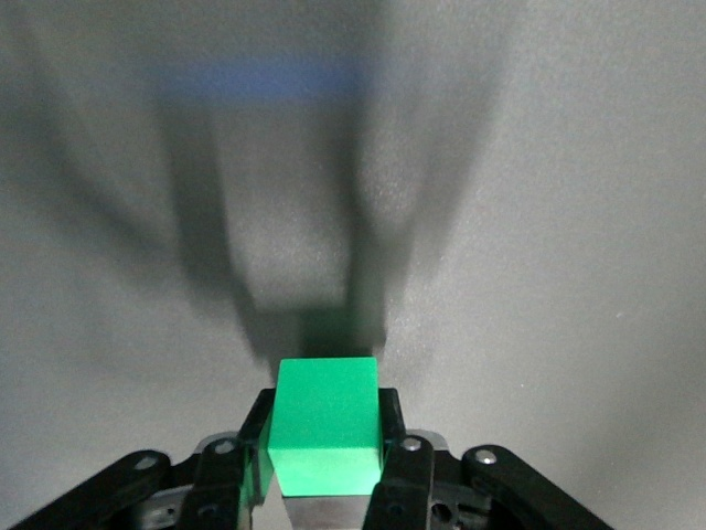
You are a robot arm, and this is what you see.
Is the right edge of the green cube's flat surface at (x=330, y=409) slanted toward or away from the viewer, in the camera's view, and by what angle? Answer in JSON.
{"direction": "toward", "degrees": 4}
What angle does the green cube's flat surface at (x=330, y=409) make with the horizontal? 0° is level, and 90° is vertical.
84°
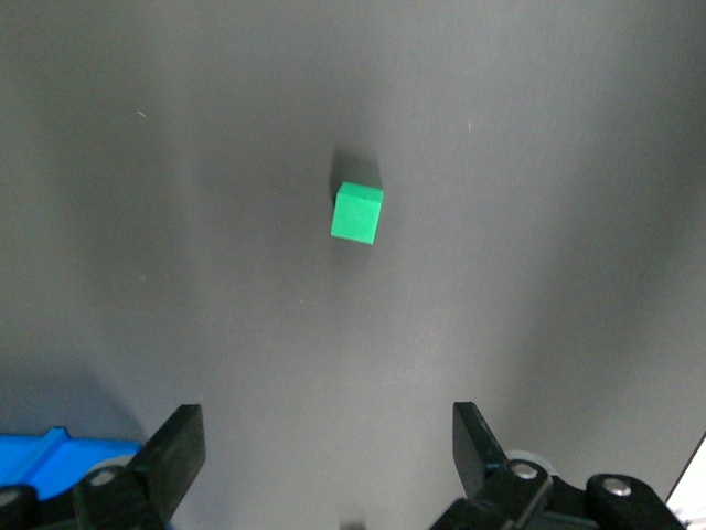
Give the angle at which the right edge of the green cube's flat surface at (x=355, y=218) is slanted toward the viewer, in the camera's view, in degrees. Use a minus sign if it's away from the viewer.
9
